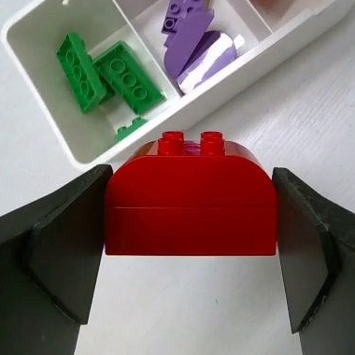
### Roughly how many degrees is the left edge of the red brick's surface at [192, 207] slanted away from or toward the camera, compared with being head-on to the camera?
2° away from the camera

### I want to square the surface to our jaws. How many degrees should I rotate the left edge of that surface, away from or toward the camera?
turn it 1° away from the camera

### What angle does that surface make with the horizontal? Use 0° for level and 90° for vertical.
18°

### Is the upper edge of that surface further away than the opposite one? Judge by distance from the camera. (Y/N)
N

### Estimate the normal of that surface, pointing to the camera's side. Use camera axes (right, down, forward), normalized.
[-0.07, 0.26, -0.96]

